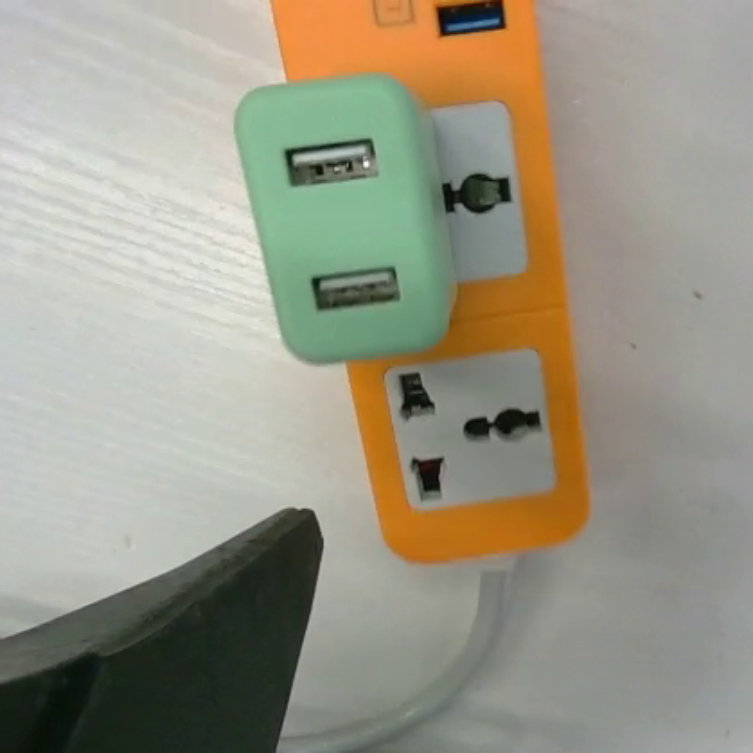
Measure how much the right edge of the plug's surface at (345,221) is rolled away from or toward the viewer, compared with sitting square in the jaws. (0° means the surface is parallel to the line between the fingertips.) 6° away from the viewer
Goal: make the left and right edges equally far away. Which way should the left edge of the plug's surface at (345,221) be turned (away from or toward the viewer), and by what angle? Turn it 8° toward the viewer
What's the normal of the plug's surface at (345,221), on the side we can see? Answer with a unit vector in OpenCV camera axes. [-0.10, 0.25, -0.96]
